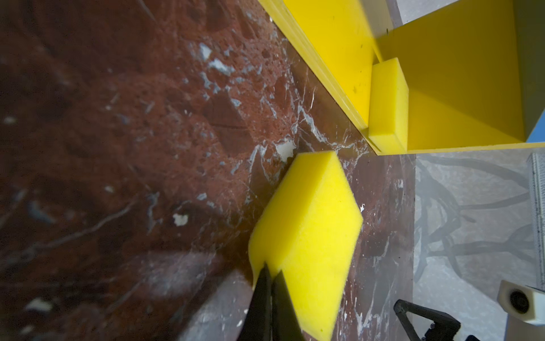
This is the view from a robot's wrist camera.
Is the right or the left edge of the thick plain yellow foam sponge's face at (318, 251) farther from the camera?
right

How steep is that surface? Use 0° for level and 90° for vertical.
3 deg

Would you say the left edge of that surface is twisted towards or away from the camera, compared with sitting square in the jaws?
towards

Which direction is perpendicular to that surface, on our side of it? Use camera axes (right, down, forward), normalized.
(0.69, -0.04, -0.73)

